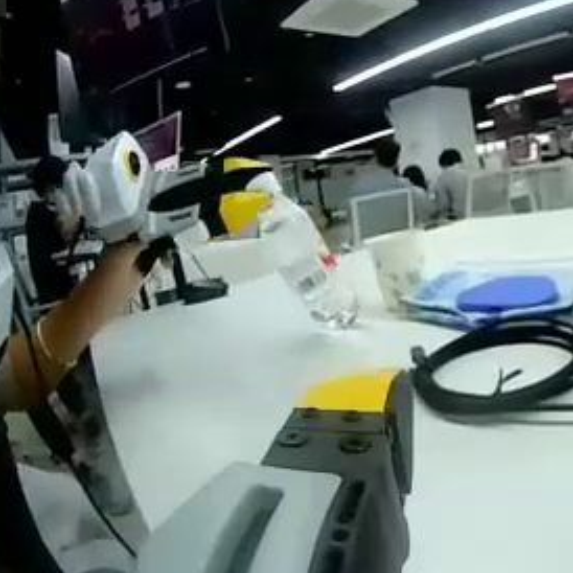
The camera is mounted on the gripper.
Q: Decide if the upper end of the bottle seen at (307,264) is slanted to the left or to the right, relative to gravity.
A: left
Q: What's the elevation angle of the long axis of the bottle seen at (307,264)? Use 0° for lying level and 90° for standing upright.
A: 62°
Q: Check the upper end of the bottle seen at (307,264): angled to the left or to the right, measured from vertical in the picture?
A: left
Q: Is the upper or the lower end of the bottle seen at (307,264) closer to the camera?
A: upper
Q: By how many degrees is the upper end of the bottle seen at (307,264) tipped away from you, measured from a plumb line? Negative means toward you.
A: -21
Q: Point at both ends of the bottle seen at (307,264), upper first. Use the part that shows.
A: (271,199) and (347,327)
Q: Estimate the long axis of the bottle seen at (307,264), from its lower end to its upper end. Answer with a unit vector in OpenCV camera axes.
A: (-0.50, -0.73, -0.46)
